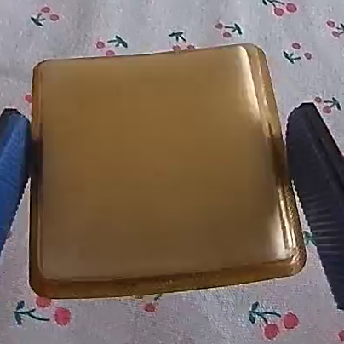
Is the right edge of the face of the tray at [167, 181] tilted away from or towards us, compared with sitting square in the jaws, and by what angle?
2° towards us
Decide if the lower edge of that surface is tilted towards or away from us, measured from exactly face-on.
towards us
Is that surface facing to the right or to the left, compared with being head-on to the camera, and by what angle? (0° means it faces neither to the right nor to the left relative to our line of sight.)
0°
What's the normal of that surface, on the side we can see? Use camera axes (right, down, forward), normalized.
[0.00, -0.28, -0.96]
